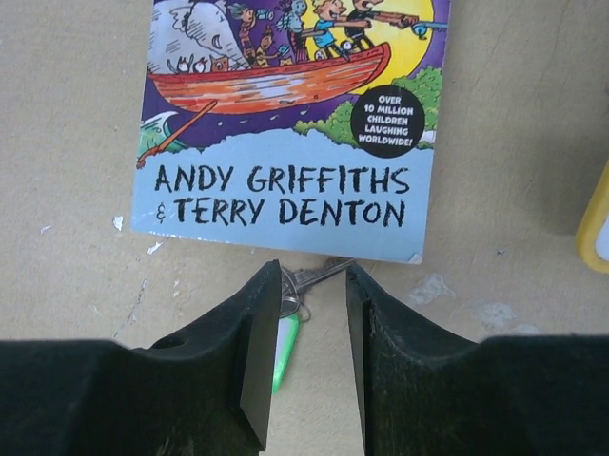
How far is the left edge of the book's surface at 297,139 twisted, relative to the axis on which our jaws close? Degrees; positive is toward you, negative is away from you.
-2
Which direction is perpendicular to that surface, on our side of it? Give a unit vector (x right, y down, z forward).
x=-0.05, y=0.00, z=-1.00
